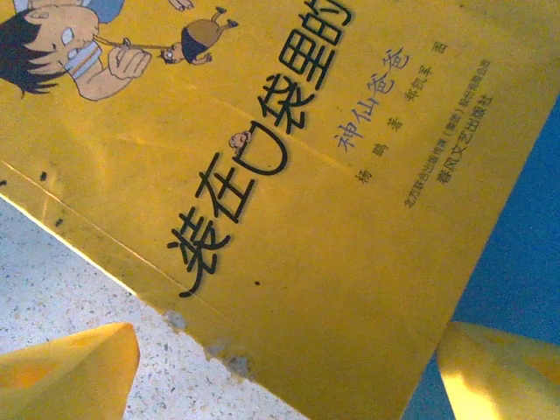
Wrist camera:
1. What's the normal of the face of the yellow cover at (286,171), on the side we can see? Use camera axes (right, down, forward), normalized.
(-0.11, -0.29, -0.95)
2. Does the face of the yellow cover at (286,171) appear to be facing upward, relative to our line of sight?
yep
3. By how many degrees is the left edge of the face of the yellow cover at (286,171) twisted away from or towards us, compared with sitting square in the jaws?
5° away from us
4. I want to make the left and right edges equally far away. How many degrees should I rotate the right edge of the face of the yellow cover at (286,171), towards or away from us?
turn it 5° away from us
